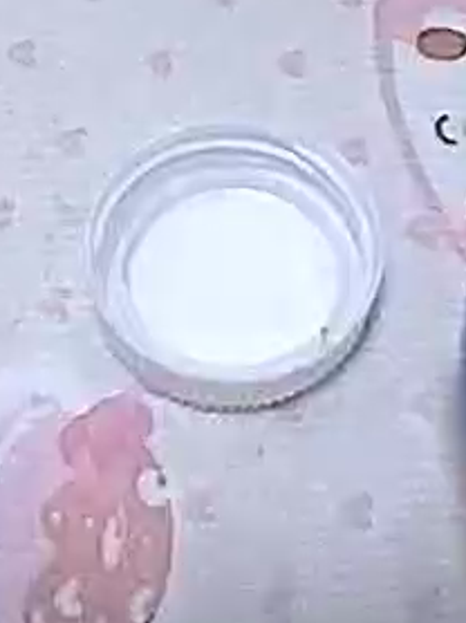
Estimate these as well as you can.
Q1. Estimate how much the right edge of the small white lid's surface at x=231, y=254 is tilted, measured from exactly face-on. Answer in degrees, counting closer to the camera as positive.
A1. -2

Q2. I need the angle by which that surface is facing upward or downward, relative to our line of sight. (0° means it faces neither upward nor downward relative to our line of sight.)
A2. Upward by 28 deg.

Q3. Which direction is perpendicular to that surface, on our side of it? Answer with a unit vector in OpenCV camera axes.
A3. [0.03, -0.43, -0.90]

